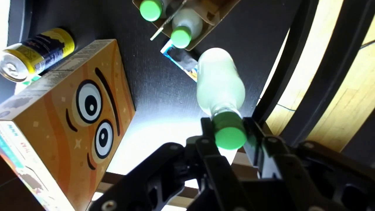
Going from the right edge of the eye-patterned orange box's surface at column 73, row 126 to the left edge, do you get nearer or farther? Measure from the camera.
Nearer
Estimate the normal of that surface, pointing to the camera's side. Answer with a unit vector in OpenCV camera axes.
x=0.99, y=-0.02, z=-0.13
